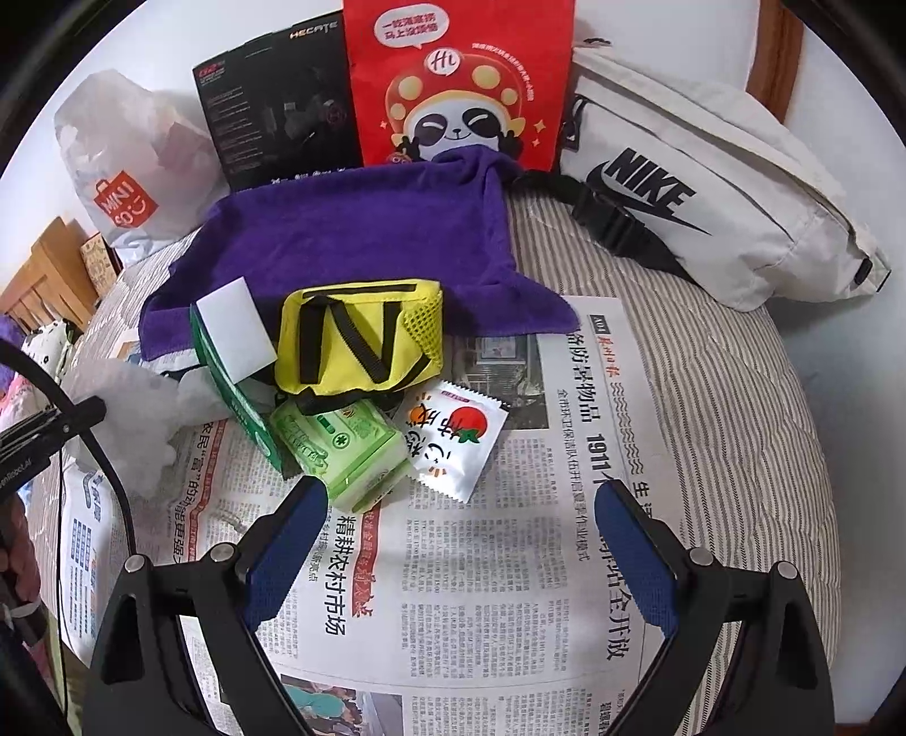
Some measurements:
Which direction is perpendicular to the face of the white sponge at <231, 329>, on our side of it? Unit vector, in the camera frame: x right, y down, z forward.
x=0.20, y=0.14, z=-0.97
